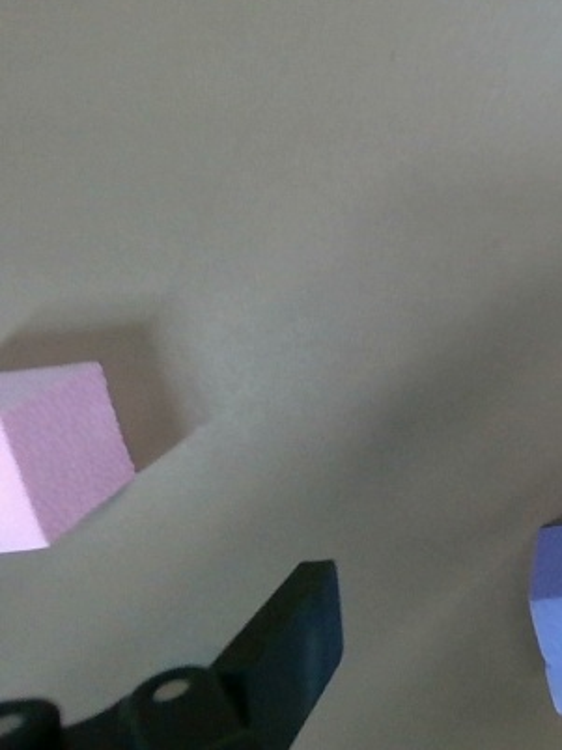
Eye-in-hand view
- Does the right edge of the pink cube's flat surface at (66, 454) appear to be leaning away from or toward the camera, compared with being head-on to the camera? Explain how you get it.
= Normal (right, down, forward): x=0.87, y=-0.11, z=-0.47
Result: Away
